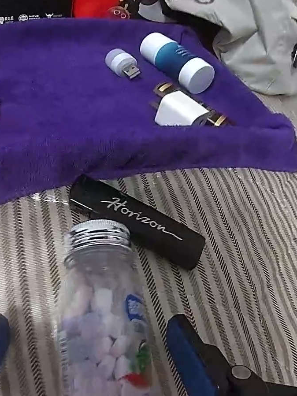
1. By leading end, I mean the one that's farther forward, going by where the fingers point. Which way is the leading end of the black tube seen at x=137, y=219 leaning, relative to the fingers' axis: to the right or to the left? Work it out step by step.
Ends: left x=73, y=182; right x=200, y=259
Axis, right to left (right, down, forward): [-0.86, -0.50, 0.05]
Fingers: [-0.23, -0.09, 0.97]
Result: left
